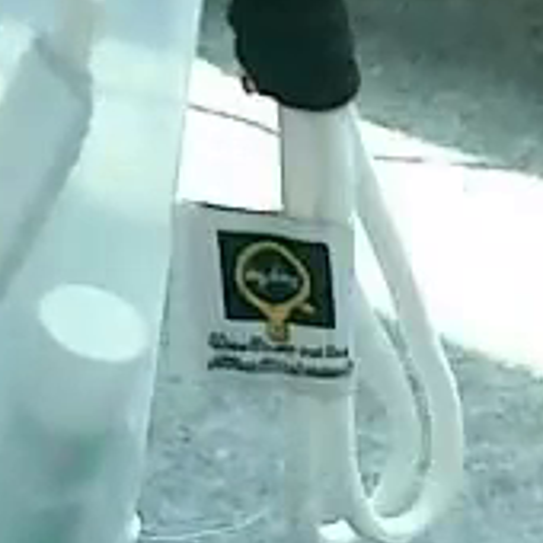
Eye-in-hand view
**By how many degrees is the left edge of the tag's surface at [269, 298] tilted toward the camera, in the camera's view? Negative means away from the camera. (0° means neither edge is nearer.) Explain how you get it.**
Normal (right, down, forward): x=-0.09, y=0.34, z=-0.93
Result: -5

